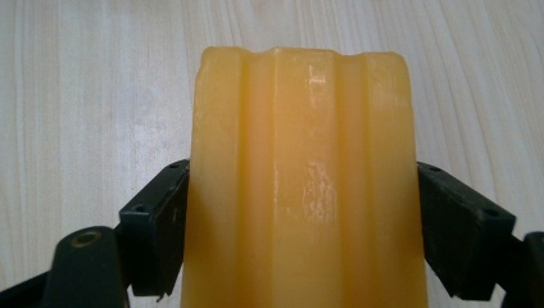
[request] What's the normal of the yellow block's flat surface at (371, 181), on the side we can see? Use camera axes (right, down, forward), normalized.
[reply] x=-0.03, y=-0.16, z=-0.99
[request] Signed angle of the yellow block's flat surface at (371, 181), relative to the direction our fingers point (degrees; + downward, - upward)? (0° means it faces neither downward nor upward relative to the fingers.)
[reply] -26
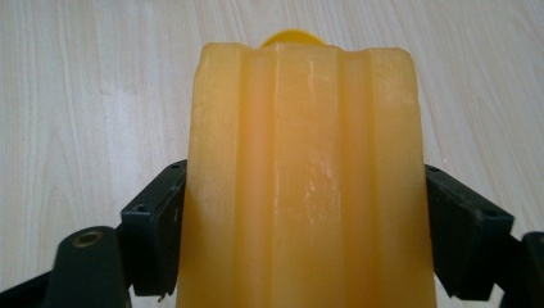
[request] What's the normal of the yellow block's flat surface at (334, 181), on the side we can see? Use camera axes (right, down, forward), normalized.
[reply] x=0.08, y=-0.17, z=-0.98
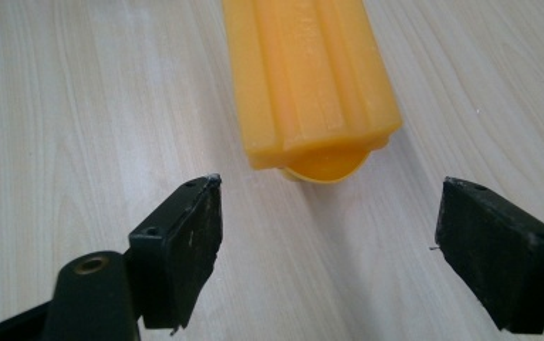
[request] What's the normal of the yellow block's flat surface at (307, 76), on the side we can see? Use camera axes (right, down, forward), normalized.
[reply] x=-0.06, y=-0.30, z=-0.95
